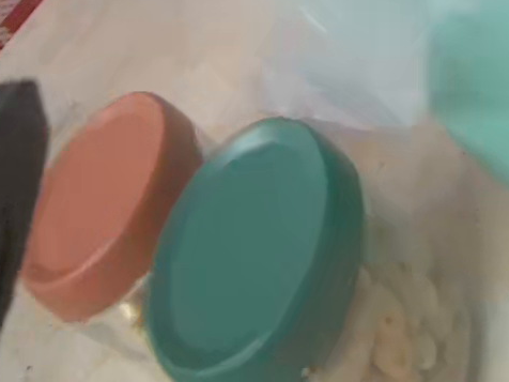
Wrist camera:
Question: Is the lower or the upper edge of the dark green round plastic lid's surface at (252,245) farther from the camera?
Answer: Upper

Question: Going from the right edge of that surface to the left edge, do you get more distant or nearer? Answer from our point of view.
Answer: More distant

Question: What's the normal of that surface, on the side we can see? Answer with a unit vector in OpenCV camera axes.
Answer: (-0.62, -0.42, -0.66)

